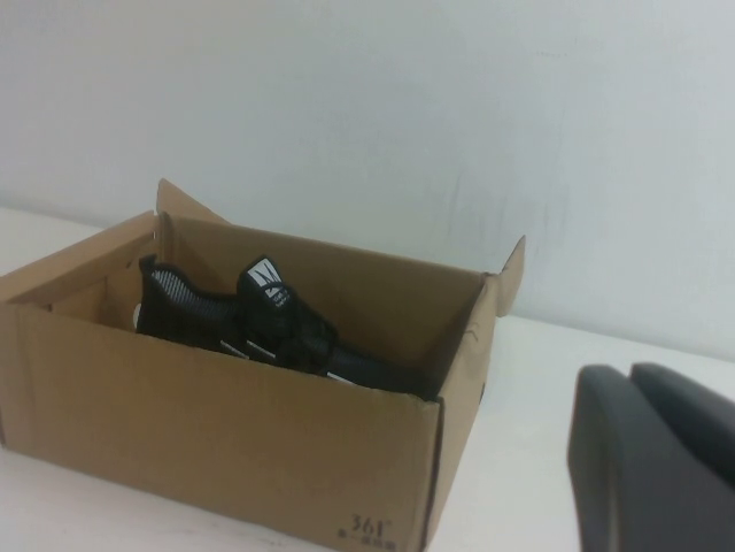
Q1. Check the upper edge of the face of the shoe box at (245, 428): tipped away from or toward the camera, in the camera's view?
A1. Toward.

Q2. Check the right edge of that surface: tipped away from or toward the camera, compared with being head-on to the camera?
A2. Toward.

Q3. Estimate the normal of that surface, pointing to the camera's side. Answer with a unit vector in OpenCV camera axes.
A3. (-0.31, 0.37, -0.88)

